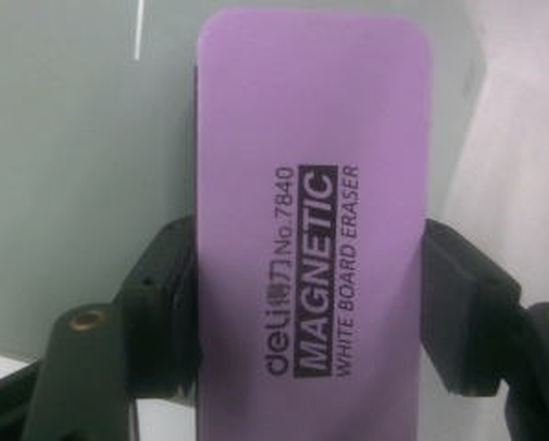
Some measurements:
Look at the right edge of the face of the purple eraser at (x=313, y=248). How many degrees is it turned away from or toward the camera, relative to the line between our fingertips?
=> Away from the camera by 4°
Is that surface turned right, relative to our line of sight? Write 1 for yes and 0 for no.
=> 1
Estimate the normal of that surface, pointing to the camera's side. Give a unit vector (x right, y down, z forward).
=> (0.09, 0.05, -0.99)
